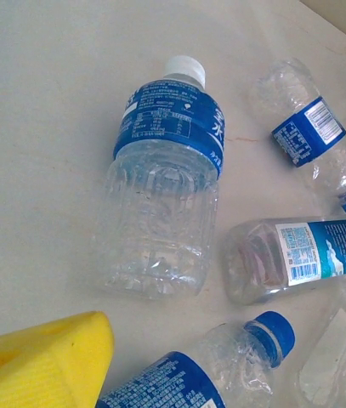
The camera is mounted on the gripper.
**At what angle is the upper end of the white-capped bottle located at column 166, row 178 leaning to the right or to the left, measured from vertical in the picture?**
To the right by 9°.

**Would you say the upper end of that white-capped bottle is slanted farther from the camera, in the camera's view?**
Yes.

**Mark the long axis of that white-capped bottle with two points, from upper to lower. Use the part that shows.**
column 185, row 55 and column 148, row 298

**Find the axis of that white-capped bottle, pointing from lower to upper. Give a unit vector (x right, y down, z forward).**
(0.12, -0.92, 0.38)

